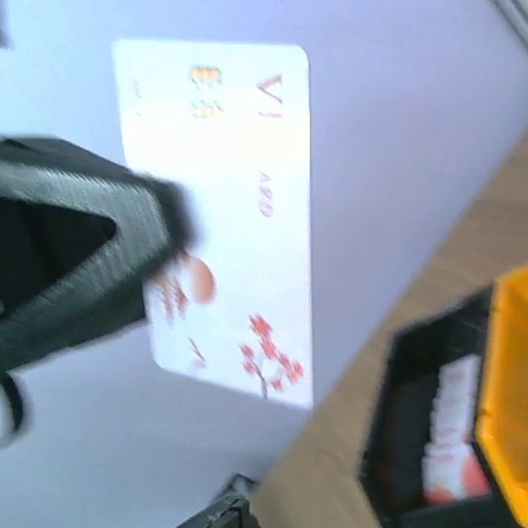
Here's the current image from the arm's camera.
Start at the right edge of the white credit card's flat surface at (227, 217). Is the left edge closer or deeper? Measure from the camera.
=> Deeper
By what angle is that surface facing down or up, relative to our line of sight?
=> Down by 10 degrees
